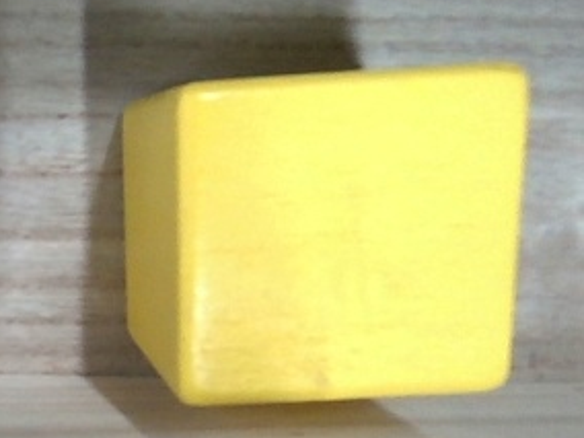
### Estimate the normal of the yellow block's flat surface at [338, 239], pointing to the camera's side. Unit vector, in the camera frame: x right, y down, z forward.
x=0.35, y=0.09, z=-0.93

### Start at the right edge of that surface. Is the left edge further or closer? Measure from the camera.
Closer.

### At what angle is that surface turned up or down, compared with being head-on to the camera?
7° down.

